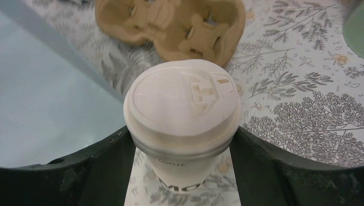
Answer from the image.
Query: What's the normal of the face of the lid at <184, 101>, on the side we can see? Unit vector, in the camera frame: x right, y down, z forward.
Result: x=0.01, y=-0.64, z=-0.77
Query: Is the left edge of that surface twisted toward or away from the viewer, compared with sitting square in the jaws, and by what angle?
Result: 2 degrees toward the viewer
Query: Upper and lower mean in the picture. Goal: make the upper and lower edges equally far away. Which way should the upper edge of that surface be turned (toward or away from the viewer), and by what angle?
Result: turn it 40 degrees toward the viewer
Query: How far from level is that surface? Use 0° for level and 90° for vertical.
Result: 22 degrees
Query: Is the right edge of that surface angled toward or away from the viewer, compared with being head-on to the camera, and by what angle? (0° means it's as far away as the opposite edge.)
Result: 2 degrees away from the viewer
